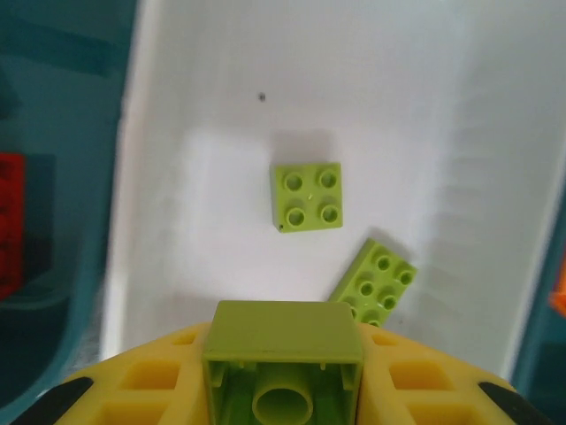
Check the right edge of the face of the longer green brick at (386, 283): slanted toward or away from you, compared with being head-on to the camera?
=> away
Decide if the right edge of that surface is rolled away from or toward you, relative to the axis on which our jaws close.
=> away
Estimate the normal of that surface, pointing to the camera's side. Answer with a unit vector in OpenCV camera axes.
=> [0.21, 0.12, -0.97]
